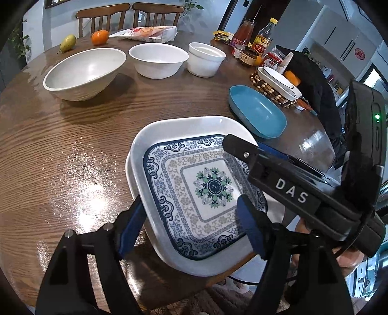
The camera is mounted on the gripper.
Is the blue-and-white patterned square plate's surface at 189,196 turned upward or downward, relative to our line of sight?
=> Upward
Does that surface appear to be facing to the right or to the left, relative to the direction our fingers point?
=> To the right
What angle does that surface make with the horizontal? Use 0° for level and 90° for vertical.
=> 6°
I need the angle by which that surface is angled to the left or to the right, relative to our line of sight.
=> To the right by 18°
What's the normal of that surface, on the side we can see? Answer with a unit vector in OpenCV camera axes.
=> (0.33, -0.41, -0.85)
